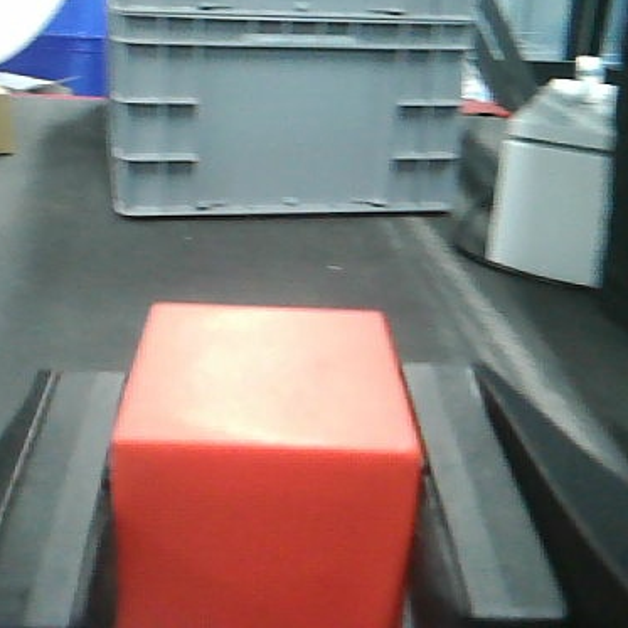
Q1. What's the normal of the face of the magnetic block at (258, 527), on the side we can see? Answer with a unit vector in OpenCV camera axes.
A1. x=0.06, y=0.42, z=-0.90

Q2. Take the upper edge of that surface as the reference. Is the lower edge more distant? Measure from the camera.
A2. Yes

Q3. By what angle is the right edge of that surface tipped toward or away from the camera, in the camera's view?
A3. 0°

